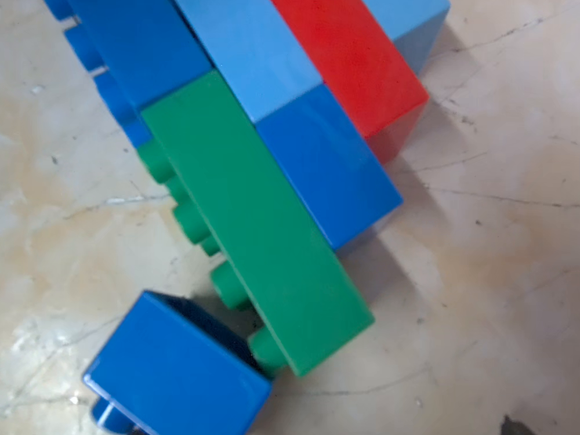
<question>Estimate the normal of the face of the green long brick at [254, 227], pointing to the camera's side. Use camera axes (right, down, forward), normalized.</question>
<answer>x=0.01, y=-0.26, z=-0.97</answer>
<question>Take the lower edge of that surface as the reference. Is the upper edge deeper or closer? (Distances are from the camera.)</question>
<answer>deeper</answer>
